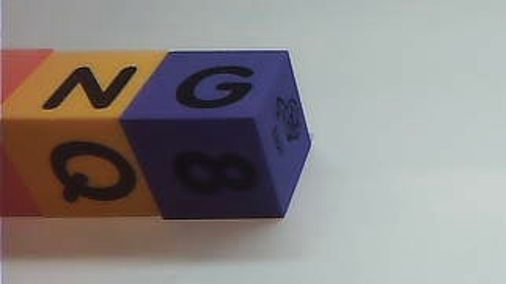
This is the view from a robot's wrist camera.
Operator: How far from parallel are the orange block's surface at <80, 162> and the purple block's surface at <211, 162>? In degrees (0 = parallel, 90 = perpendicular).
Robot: 1°
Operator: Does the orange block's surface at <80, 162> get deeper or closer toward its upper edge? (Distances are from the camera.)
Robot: Closer
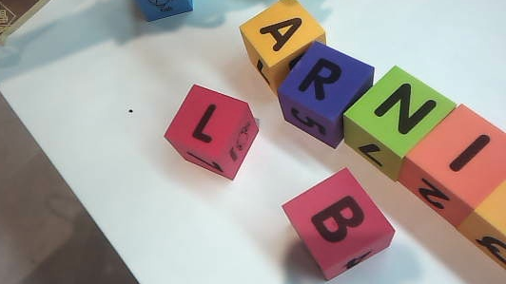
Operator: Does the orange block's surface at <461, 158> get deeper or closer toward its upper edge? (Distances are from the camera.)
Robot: Deeper
